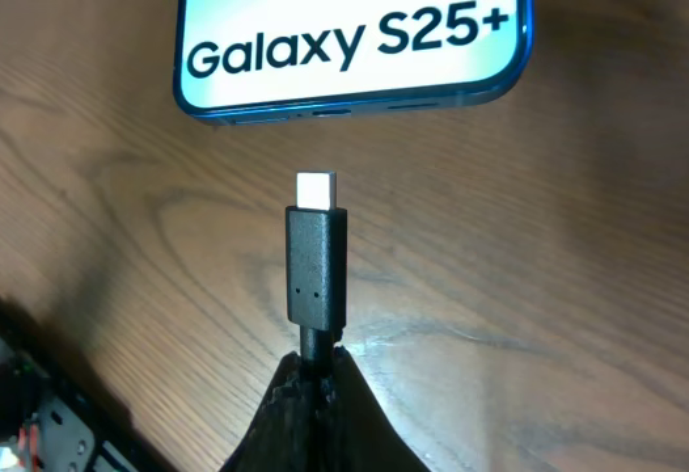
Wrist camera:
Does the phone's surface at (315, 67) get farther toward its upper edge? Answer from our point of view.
yes
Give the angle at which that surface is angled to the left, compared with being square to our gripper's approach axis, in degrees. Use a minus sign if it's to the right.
23
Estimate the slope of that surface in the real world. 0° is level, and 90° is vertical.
5 degrees
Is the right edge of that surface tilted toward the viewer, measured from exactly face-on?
yes
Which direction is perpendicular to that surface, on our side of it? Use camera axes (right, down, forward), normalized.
(-0.26, -0.10, -0.96)
